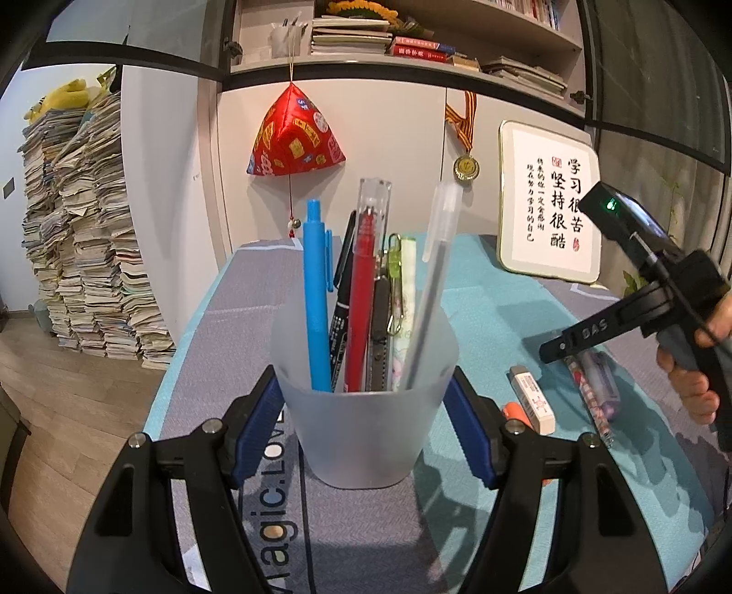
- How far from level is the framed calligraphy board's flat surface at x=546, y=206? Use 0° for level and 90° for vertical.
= 65 deg.
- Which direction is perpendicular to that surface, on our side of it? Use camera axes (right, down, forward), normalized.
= x=-0.15, y=0.12, z=-0.98
